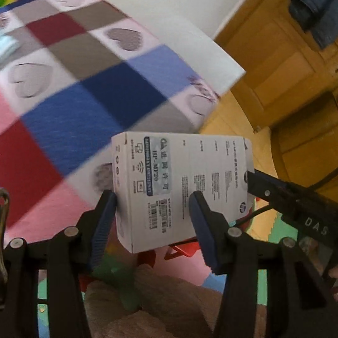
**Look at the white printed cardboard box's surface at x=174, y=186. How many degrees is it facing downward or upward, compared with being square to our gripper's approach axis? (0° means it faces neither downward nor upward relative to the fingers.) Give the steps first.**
Normal (right, down, forward): x=0.53, y=-0.07, z=-0.85
Fingers: x=-0.10, y=-0.38, z=0.92
Result: up by 26°

